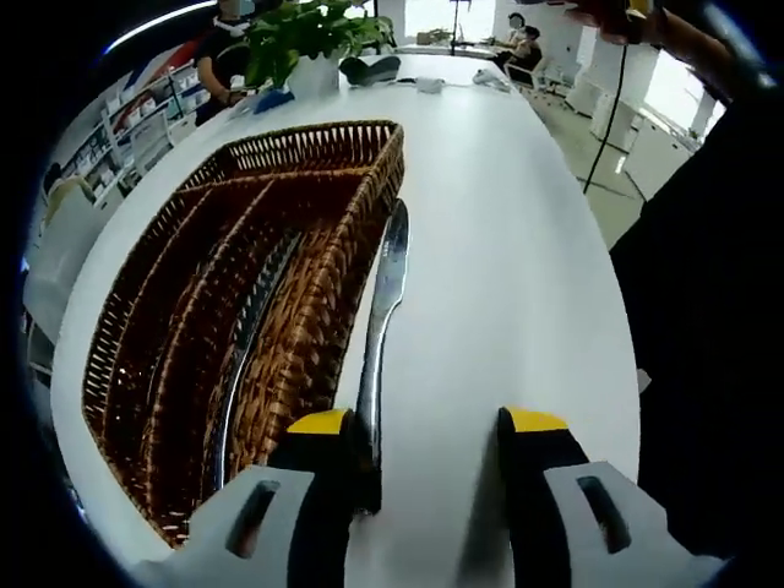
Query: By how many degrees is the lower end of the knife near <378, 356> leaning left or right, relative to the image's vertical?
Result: 7° left.
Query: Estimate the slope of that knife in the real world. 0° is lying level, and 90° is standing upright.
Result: 1°.
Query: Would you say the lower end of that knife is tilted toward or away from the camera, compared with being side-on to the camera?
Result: Toward the camera.
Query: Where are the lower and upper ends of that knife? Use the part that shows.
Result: <364, 511> and <400, 200>
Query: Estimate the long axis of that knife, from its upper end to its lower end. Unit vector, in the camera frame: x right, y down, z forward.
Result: [-0.10, 0.84, -0.53]
